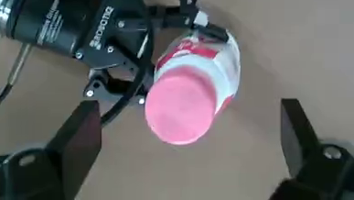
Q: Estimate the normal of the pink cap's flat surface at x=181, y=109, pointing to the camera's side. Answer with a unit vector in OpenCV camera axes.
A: [-0.21, 0.27, -0.94]
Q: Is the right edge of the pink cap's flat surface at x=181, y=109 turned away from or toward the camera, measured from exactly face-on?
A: Toward
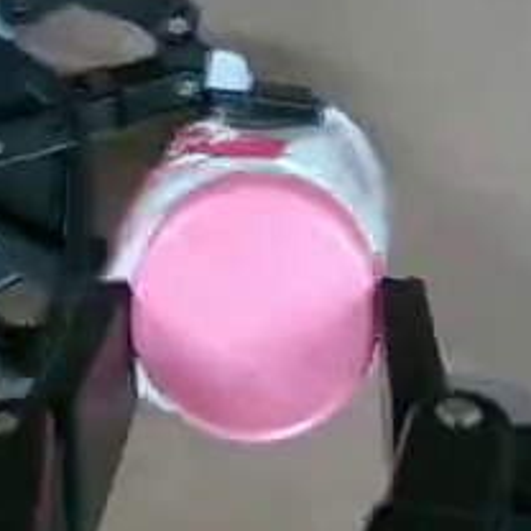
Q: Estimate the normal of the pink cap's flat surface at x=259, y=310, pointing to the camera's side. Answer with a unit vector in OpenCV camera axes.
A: [-0.05, 0.34, -0.94]
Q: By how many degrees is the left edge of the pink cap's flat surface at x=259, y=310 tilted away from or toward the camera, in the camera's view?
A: 3° away
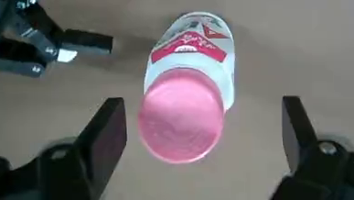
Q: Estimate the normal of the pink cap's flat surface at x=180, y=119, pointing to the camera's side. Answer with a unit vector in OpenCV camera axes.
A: [-0.13, 0.18, -0.98]
